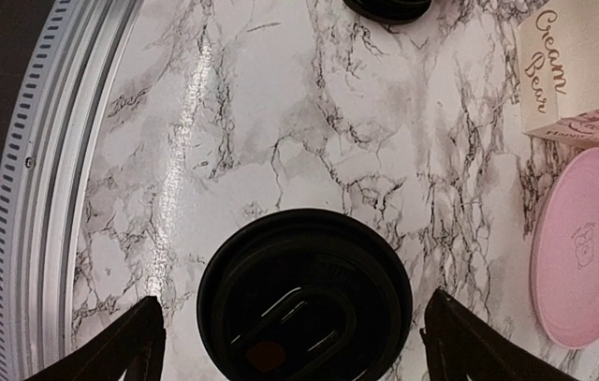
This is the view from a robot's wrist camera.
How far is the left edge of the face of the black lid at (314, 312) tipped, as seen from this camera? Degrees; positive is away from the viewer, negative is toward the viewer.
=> -4
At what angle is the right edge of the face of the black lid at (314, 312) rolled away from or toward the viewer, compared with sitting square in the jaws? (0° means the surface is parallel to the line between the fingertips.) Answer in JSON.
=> {"direction": "none", "degrees": 0}
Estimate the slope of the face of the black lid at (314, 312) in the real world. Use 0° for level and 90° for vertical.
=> 1 degree
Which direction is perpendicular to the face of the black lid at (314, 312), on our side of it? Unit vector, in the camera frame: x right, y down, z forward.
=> (0.02, -0.06, -1.00)
